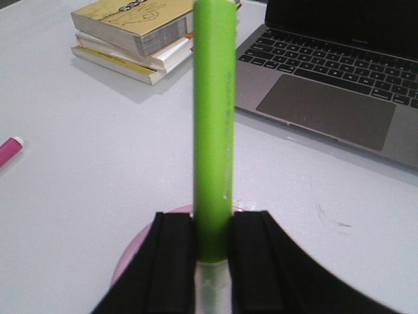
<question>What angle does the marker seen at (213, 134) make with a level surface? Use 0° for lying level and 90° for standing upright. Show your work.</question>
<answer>Ends: upper (212, 0); lower (213, 262)
Axis, lower to upper (right, down, forward): [-0.01, -0.96, -0.28]
Up: [-0.05, -0.66, -0.75]
Result: 57°</answer>
